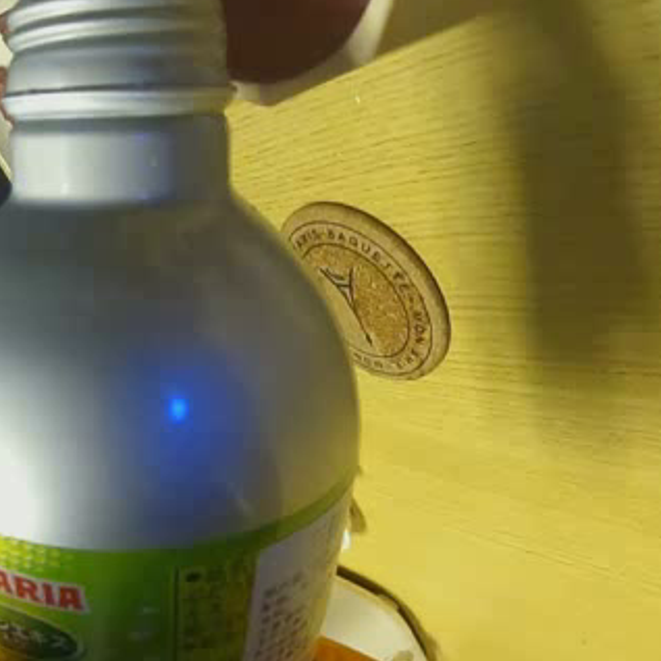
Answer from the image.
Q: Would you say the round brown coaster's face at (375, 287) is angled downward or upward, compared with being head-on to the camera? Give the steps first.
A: Normal (right, down, forward): (-0.65, 0.53, -0.55)
Result: Downward.
